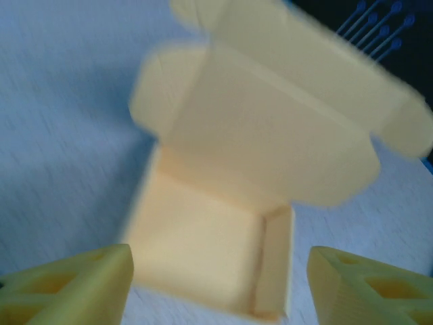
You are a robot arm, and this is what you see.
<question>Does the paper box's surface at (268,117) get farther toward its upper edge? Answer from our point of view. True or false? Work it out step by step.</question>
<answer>Normal (right, down, forward): x=-0.13, y=0.68, z=-0.72
Result: False.</answer>
